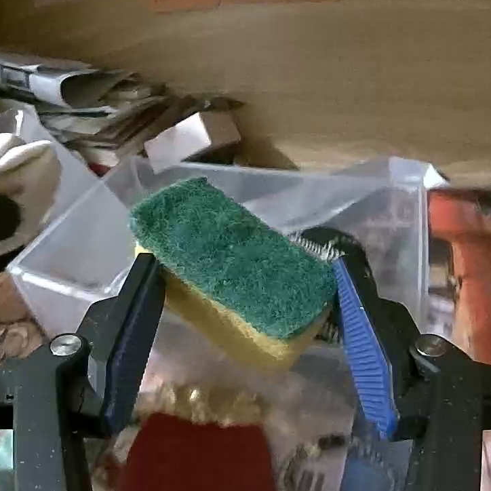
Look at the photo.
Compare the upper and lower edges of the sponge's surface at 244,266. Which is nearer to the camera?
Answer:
Lower
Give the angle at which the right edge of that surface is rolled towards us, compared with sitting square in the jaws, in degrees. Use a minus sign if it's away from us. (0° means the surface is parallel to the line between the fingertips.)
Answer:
-2
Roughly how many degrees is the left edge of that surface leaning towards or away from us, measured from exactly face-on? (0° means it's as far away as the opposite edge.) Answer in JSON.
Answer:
{"direction": "towards", "degrees": 3}
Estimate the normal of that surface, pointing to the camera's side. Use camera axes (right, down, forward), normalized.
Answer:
x=0.04, y=-0.60, z=-0.80
